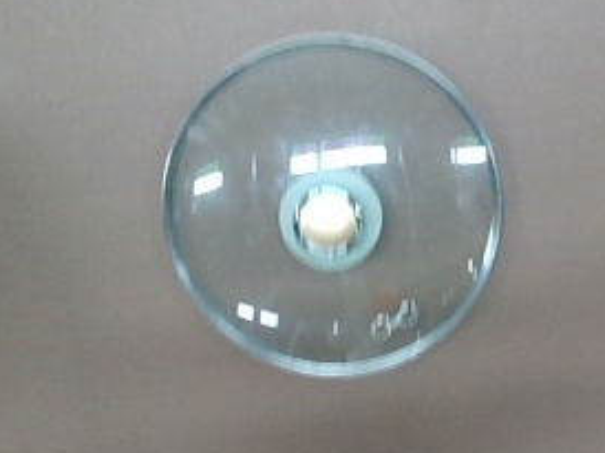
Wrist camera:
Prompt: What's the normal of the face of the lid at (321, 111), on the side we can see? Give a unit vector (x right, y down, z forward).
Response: [-0.11, 0.13, -0.99]

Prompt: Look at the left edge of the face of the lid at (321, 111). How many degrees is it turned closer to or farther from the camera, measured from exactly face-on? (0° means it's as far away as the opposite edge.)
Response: 5 degrees farther from the camera

